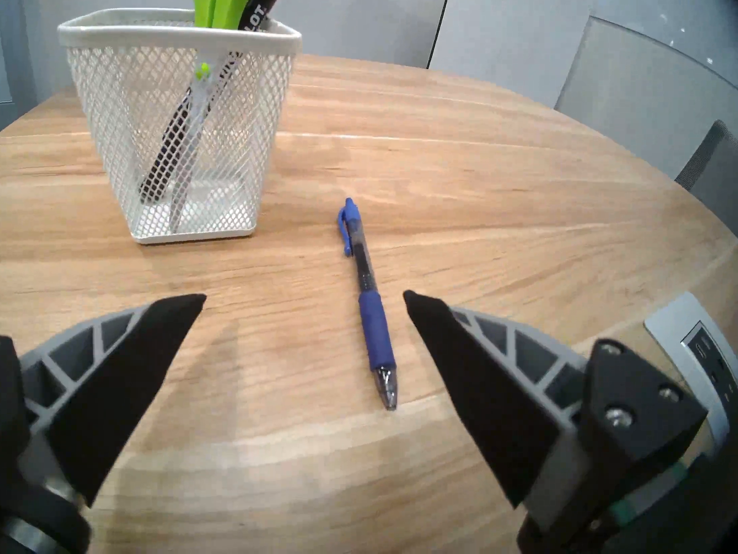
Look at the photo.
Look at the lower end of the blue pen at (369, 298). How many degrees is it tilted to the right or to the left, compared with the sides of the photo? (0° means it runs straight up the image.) right by 12 deg
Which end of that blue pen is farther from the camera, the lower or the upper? upper
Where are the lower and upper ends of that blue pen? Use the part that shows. (392, 410) and (346, 198)
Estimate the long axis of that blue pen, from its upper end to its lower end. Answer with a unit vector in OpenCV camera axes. [0.16, 0.72, -0.68]
